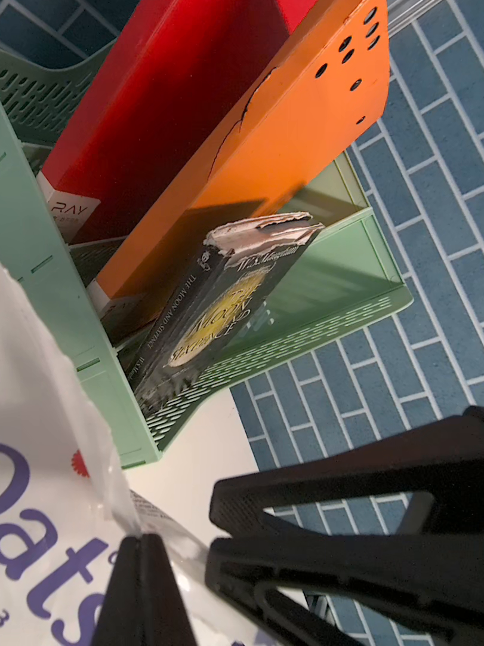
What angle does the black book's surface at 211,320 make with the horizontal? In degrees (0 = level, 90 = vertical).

66 degrees

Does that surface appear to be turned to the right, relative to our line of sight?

Yes

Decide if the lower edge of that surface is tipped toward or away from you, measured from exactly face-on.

Away

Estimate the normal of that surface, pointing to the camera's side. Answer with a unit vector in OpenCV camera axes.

[0.69, 0.70, -0.20]

